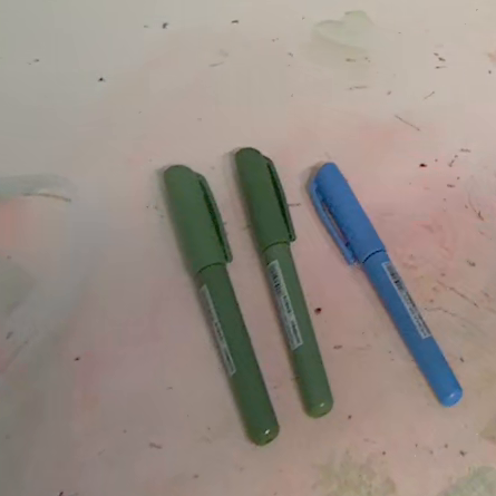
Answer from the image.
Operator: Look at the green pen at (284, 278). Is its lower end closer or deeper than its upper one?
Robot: closer
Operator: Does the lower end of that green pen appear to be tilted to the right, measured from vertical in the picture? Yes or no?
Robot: yes
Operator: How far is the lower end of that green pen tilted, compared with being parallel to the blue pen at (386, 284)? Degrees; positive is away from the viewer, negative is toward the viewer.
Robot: -2
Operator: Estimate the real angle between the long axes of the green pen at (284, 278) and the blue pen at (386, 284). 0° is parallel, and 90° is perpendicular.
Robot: 12°
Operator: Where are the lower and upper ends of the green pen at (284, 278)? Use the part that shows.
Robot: (320, 416) and (250, 145)
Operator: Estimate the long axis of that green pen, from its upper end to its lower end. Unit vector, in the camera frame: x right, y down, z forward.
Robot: x=0.23, y=0.82, z=-0.53
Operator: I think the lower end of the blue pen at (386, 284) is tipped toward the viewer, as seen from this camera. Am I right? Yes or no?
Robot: yes
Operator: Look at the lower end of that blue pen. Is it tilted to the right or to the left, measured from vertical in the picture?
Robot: right
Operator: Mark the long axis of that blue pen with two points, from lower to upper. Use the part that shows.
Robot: (458, 401) and (314, 169)
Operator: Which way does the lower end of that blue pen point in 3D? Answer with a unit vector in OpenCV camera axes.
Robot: x=0.43, y=0.76, z=-0.50
